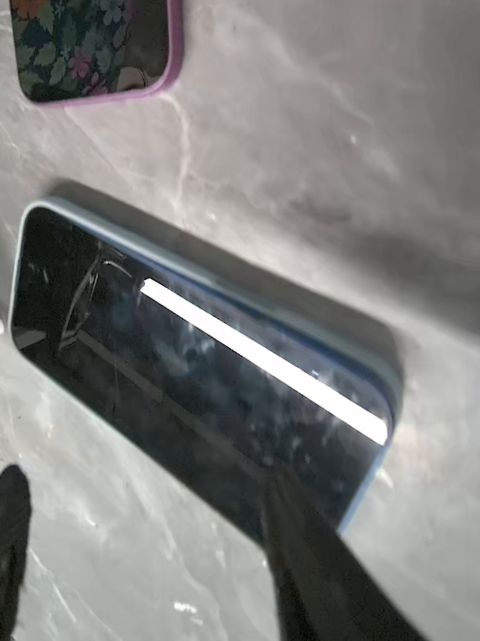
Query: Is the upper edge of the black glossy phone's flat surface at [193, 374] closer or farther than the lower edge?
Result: Closer
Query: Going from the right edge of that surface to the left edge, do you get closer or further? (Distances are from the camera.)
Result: Further
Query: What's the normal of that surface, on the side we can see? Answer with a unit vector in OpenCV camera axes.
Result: [-0.31, 0.32, -0.89]
